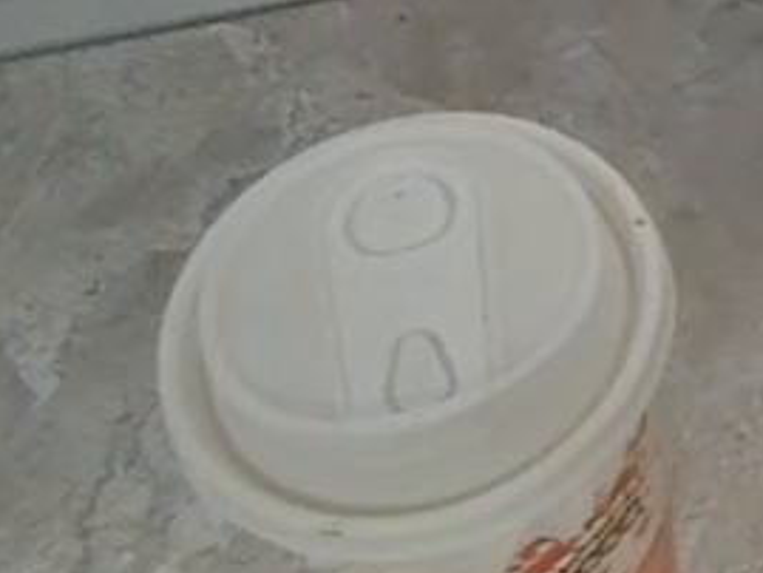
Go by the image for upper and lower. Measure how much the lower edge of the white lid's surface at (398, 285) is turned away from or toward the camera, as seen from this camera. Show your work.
Normal (right, down, forward): [-0.22, -0.51, -0.83]
Result: 31 deg toward.
